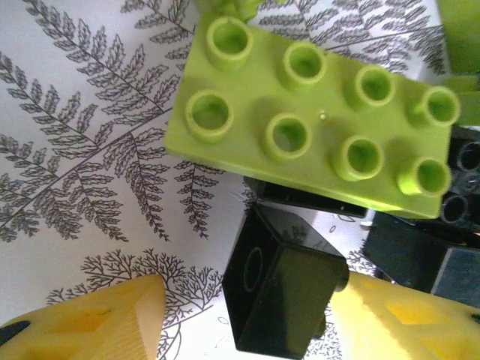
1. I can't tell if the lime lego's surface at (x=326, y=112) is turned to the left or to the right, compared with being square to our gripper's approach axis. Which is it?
right
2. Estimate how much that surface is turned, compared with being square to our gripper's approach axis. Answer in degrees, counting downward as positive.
-29
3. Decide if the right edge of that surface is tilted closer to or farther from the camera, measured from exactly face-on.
farther
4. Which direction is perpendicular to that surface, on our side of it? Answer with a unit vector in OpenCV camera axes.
x=0.15, y=-0.06, z=-0.99
